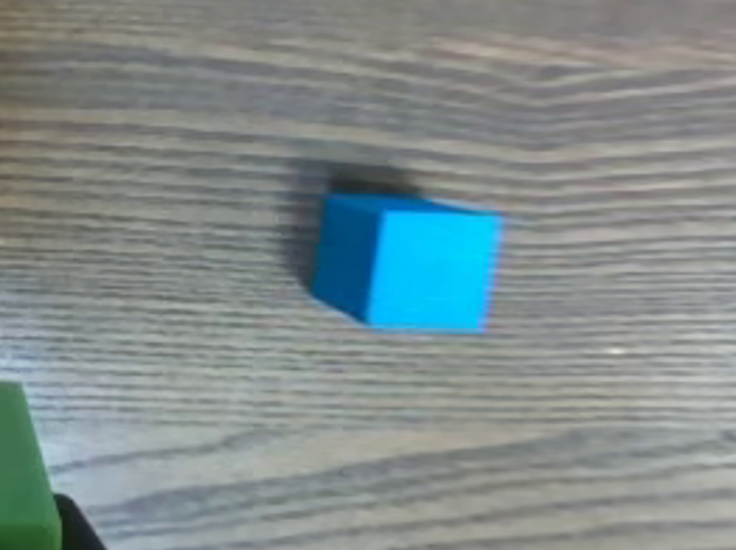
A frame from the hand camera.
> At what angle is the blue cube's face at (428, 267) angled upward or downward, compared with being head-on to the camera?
13° downward
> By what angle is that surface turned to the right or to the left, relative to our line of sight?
32° to the right
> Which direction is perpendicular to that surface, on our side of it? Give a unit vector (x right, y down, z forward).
x=0.47, y=0.20, z=-0.86
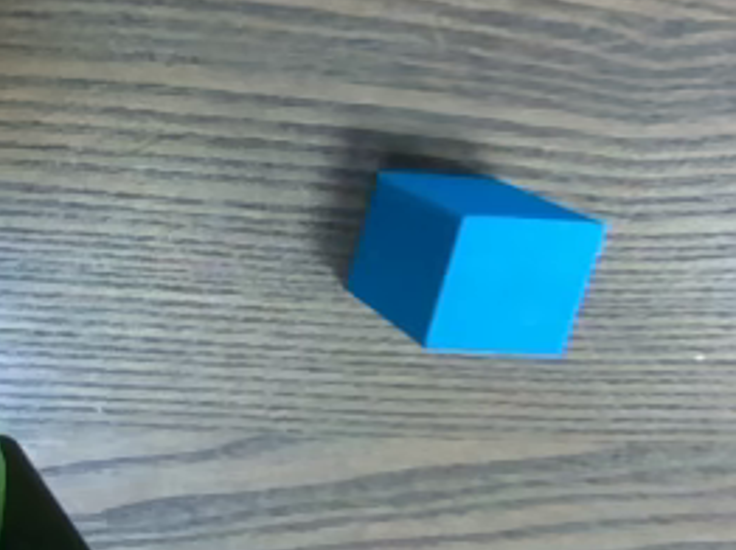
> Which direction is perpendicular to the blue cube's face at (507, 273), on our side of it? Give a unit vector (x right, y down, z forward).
x=0.49, y=0.37, z=-0.79
